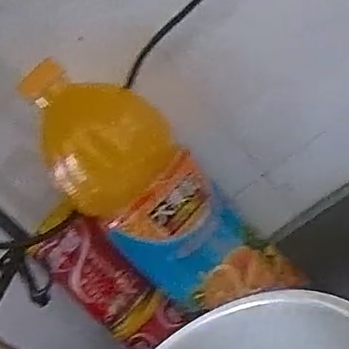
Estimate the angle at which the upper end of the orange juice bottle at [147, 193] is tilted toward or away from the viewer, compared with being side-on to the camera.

toward by 4 degrees

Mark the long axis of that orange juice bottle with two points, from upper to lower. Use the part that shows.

[34, 66] and [266, 322]

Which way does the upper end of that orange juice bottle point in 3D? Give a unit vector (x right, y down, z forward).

x=-0.67, y=-0.74, z=-0.07

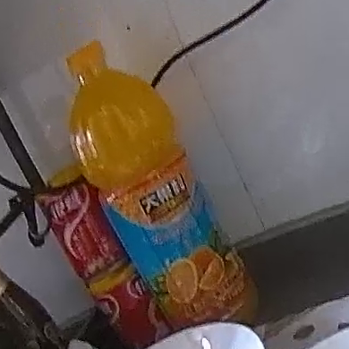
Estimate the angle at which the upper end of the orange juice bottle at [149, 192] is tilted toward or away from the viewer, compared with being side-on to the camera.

toward by 9 degrees

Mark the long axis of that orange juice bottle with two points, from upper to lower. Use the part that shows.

[82, 47] and [226, 336]

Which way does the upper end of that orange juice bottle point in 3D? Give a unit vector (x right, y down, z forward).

x=-0.46, y=-0.88, z=-0.14

